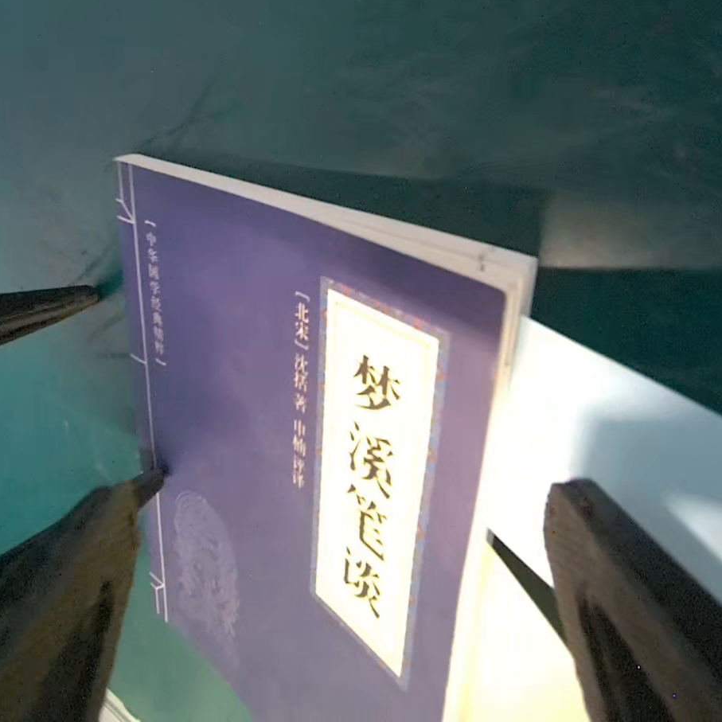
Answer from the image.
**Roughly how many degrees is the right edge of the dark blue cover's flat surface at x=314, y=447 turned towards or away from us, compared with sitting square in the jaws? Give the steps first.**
Normal (right, down, forward): x=-0.52, y=0.43, z=-0.74
Line between the fingertips: x=1.00, y=0.00, z=0.06
Result: 34° towards

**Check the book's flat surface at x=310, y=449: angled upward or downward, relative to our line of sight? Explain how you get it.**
Normal (right, down, forward): x=-0.52, y=0.43, z=-0.74
Result: down

